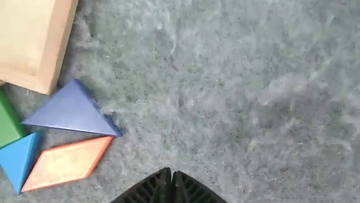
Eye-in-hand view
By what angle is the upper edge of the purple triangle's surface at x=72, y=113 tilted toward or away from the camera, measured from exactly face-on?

toward the camera by 7 degrees

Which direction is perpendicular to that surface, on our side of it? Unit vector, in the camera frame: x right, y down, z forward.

[0.04, 0.06, -1.00]

